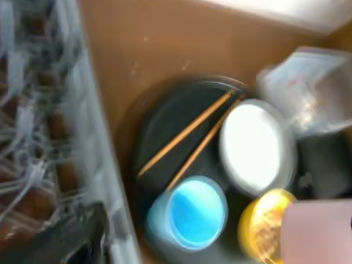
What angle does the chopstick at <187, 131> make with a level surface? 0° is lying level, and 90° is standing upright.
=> 0 deg
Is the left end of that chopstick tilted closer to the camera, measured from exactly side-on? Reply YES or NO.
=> YES
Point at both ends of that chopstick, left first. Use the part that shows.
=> <136, 175> and <234, 89>
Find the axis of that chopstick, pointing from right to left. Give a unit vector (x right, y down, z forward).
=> x=-0.64, y=0.55, z=-0.55
